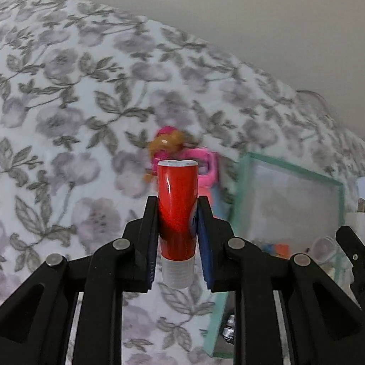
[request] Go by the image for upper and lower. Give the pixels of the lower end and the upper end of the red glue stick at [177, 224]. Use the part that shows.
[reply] [178, 288] and [176, 160]
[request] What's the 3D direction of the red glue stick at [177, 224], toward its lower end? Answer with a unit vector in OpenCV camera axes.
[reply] x=0.01, y=0.97, z=0.24
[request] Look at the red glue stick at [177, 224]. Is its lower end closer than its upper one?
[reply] no
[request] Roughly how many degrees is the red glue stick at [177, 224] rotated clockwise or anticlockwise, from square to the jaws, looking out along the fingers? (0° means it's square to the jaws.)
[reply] 1 degree anticlockwise
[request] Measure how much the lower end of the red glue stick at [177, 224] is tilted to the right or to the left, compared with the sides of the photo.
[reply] 1 degree right
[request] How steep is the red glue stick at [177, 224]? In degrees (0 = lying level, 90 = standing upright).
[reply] 26 degrees
